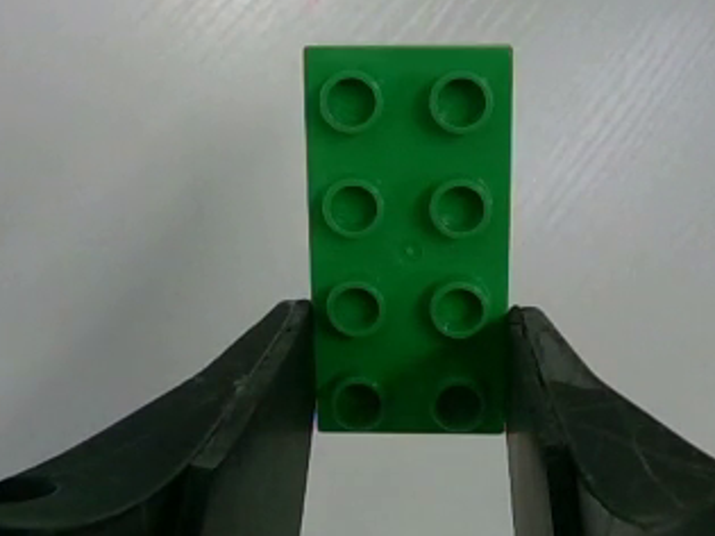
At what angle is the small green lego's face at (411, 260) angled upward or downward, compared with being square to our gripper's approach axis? upward by 42°
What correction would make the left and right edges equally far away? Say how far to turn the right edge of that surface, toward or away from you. turn it away from me by 2°
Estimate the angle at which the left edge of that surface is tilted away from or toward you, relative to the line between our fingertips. 0°
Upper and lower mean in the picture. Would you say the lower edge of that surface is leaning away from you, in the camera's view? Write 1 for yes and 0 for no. 1
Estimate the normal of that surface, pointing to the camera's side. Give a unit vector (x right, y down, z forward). [-0.09, 0.20, -0.98]
